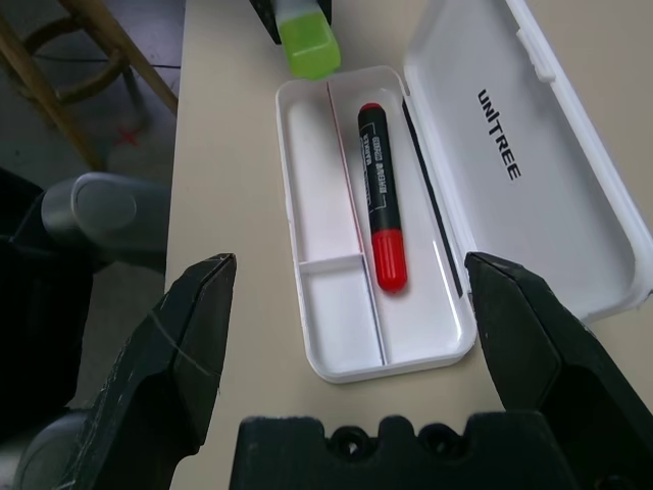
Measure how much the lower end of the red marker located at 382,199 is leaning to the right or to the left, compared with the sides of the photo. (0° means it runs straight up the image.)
to the right by 7 degrees
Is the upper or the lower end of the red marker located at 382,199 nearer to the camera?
the lower end
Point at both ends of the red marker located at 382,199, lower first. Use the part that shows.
393,292 and 370,103
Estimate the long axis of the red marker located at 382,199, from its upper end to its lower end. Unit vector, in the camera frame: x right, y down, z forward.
[0.05, 0.92, -0.38]
